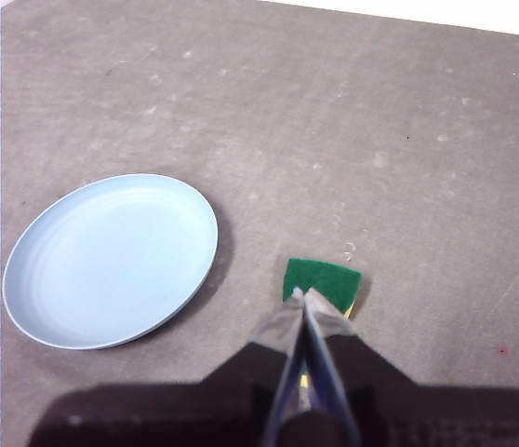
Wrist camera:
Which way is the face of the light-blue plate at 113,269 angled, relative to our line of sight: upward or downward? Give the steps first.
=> Normal (right, down, forward): (-0.12, -0.61, -0.79)
Result: up
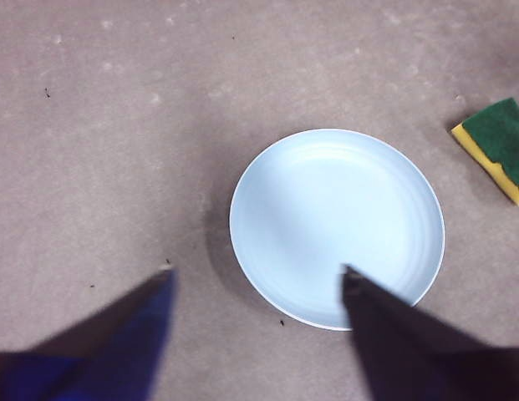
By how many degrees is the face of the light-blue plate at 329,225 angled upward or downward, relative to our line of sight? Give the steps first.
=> Normal (right, down, forward): (-0.03, -0.40, -0.92)
Result: 20 degrees up
